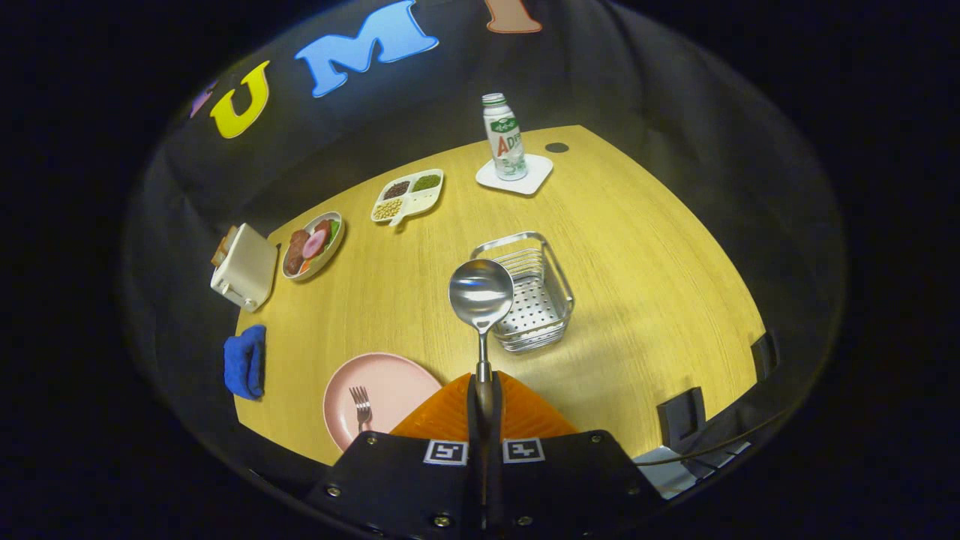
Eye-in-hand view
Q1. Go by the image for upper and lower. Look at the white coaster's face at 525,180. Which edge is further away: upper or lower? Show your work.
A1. Normal (right, down, forward): x=-0.24, y=-0.53, z=-0.82
Result: upper

